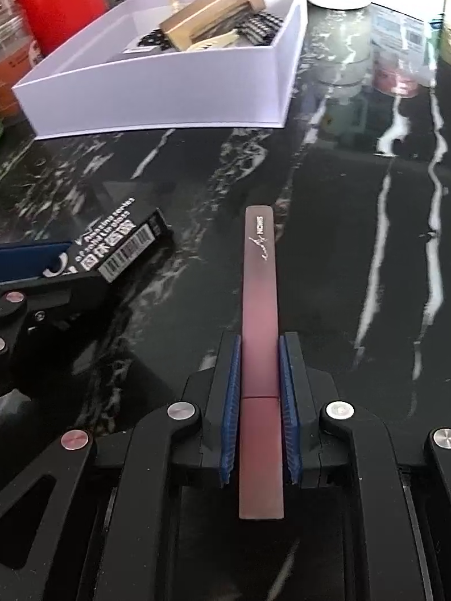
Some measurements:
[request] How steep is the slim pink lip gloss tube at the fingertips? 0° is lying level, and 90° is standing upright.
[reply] 2°
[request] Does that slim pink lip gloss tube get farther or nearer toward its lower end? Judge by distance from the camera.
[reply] Nearer
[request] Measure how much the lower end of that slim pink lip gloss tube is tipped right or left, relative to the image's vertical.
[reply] Right by 1°
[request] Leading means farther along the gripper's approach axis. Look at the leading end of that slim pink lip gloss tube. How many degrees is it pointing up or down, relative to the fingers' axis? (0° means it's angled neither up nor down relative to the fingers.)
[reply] Up by 39°
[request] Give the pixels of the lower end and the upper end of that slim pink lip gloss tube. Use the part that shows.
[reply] column 262, row 519 and column 258, row 206
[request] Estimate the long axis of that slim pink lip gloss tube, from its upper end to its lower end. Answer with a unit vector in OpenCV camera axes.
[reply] [-0.04, 0.88, -0.47]
